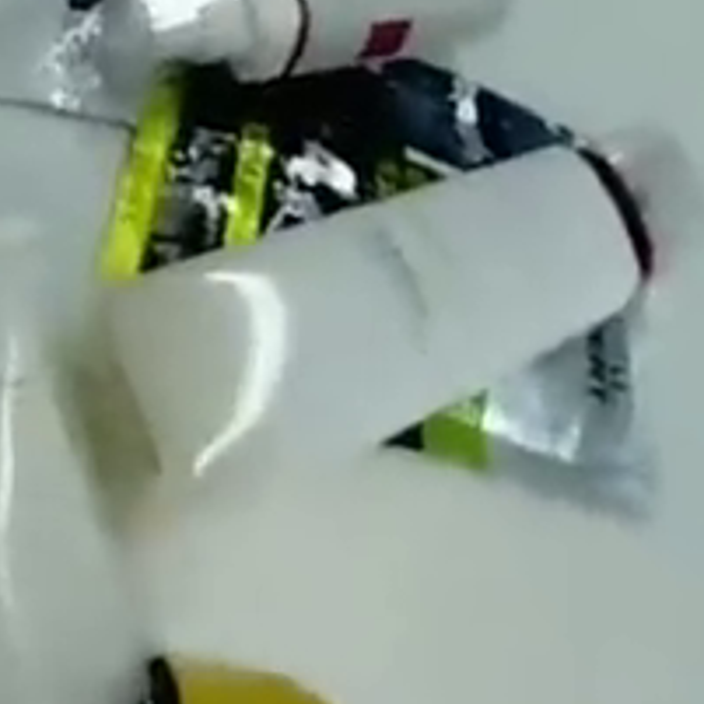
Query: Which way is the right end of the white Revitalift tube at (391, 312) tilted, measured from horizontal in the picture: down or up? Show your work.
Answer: Ends: right (641, 210); left (131, 404)
Result: up
